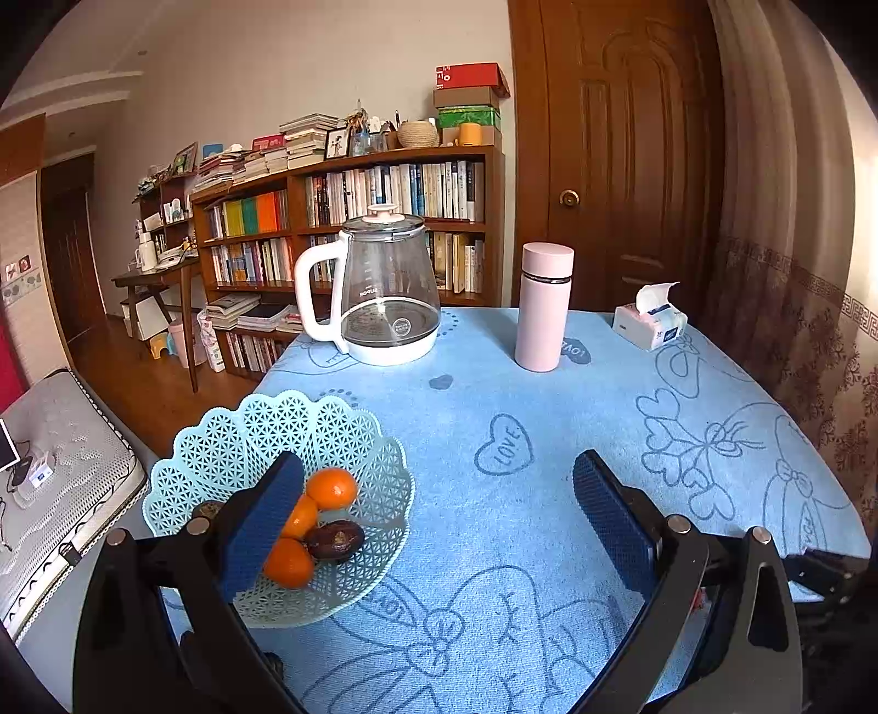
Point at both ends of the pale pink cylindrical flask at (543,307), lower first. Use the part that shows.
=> (533,371) and (549,243)
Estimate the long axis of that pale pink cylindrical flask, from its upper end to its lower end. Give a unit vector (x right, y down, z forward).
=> [0.01, 0.86, 0.52]
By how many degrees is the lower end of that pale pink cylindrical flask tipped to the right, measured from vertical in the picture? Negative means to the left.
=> -7
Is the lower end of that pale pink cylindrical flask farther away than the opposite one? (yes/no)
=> yes
